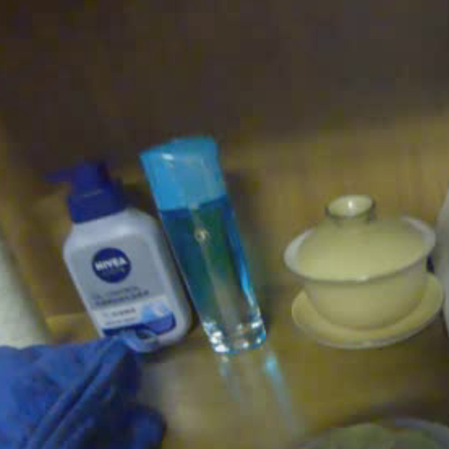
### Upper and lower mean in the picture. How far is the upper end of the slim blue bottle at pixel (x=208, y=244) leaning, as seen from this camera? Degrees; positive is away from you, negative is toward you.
-26

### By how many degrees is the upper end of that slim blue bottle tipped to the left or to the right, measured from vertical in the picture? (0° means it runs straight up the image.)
16 deg left.

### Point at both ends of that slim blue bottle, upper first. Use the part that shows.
(x=179, y=138) and (x=242, y=349)

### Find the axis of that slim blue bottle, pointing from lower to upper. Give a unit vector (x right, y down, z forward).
(-0.21, -0.90, -0.39)

